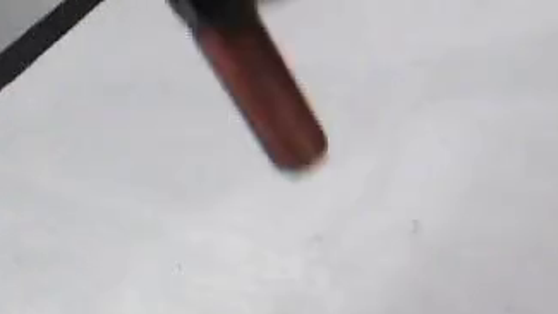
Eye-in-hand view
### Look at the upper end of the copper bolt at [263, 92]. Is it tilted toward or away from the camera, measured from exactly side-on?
Toward

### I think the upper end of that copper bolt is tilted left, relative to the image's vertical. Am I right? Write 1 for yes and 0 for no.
1

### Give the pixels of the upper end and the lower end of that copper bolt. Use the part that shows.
[216, 13] and [308, 167]

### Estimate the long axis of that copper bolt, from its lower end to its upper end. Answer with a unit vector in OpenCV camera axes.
[-0.47, -0.72, -0.51]

